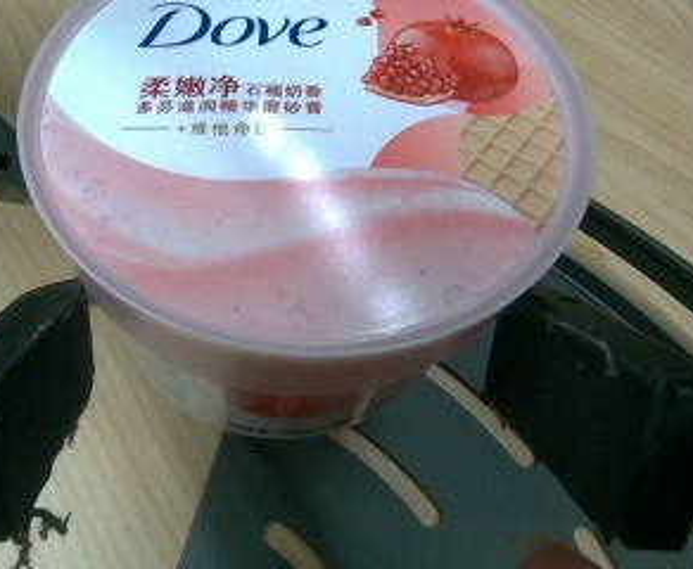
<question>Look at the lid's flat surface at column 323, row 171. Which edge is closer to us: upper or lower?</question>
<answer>Lower.</answer>
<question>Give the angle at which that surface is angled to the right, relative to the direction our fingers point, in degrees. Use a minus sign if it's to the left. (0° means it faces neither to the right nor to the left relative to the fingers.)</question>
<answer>-1</answer>
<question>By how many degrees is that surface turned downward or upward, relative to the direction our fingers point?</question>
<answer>41° up.</answer>
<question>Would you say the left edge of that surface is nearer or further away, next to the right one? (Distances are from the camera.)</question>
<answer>Nearer.</answer>
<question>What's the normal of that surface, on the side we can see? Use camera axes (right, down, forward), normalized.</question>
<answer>(0.18, -0.40, -0.90)</answer>
